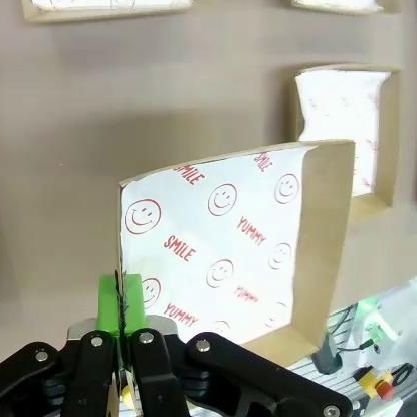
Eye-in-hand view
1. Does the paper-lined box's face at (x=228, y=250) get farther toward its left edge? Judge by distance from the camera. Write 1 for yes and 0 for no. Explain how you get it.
Normal (right, down, forward): [0.53, 0.34, -0.77]
Result: 0
